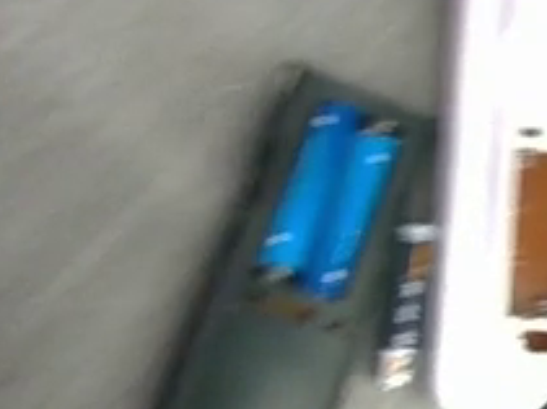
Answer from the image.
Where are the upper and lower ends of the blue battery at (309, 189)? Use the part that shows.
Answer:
(342, 102) and (276, 277)
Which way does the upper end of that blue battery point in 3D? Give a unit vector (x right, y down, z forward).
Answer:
[0.33, -0.93, 0.15]
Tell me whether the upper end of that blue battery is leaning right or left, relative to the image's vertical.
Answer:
Right
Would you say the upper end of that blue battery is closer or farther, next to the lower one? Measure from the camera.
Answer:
Farther
